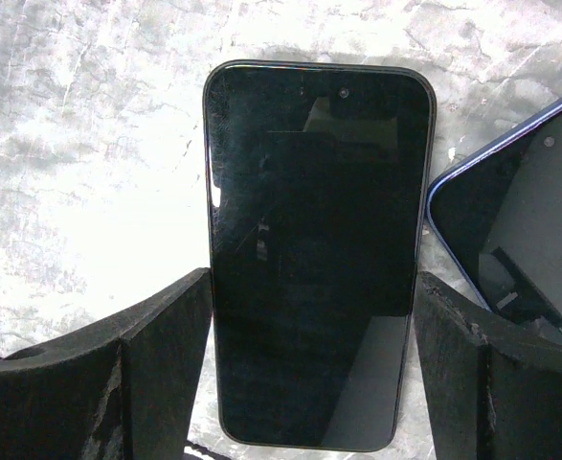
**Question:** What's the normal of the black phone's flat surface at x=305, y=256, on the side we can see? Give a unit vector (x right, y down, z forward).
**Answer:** [-0.13, 0.33, -0.93]

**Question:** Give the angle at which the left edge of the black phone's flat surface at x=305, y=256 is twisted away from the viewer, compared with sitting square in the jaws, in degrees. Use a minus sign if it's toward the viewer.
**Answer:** 1

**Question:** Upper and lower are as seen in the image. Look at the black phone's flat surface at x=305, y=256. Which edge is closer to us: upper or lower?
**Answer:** Upper

